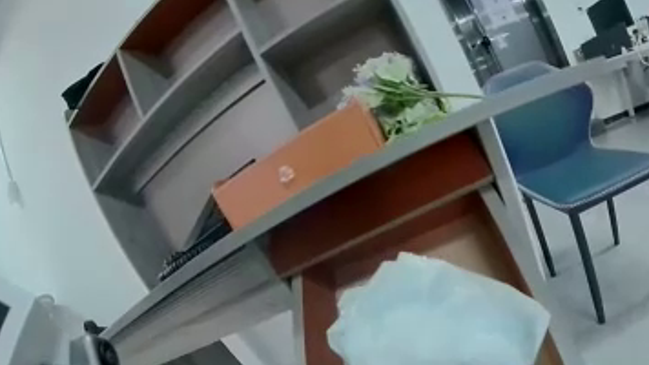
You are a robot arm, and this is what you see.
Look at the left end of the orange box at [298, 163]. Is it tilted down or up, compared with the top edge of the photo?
Down.

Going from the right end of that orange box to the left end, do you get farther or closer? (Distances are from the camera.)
Farther.

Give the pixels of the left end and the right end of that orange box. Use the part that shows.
[223, 214] and [375, 120]

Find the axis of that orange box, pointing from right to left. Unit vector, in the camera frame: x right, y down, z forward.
[-0.82, 0.47, 0.32]

